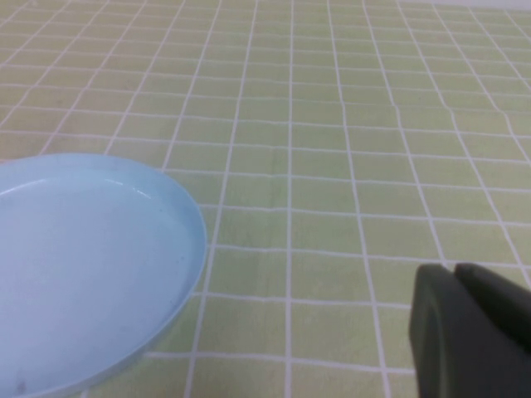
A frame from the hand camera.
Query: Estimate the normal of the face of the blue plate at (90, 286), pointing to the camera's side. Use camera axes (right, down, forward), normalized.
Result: (0.04, -0.77, -0.64)
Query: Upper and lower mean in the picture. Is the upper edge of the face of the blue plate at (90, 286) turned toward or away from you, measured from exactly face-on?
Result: Away
